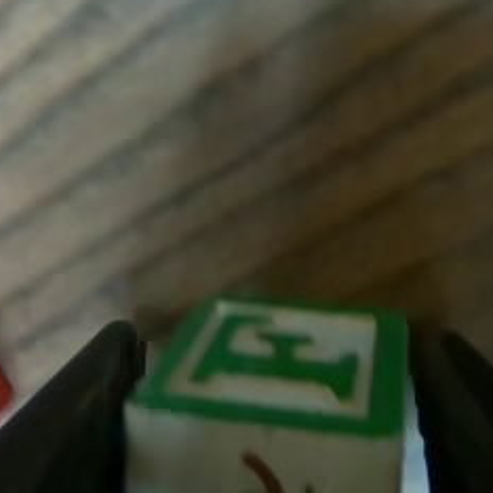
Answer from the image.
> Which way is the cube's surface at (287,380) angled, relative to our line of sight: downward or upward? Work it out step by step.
Normal (right, down, forward): x=0.01, y=-0.93, z=-0.37
Result: upward
